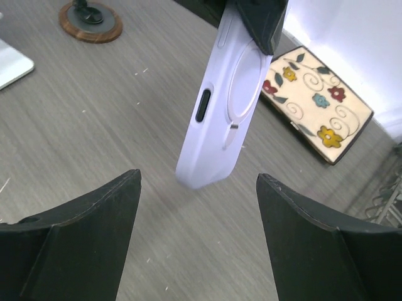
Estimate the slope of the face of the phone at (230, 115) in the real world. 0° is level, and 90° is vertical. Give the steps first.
Normal (right, down, forward): x=0.81, y=0.36, z=-0.46
Up: x=0.31, y=-0.45, z=-0.84
Result: 62 degrees
